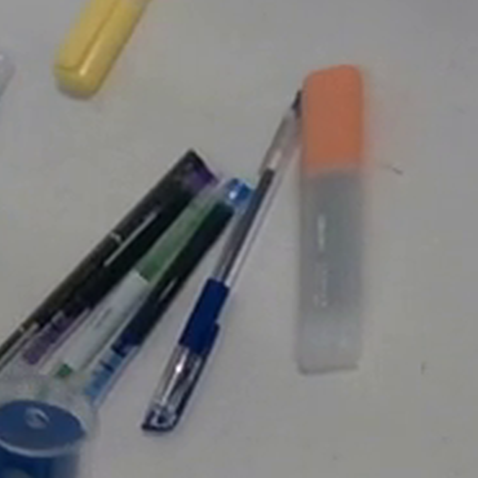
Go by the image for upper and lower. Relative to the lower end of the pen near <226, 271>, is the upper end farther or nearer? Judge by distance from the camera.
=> farther
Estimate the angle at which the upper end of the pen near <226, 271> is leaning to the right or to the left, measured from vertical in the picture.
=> 24 deg to the right
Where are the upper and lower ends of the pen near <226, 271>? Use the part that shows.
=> <303, 95> and <155, 434>
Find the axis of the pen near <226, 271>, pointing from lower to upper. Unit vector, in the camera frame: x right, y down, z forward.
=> [0.38, -0.87, 0.30]
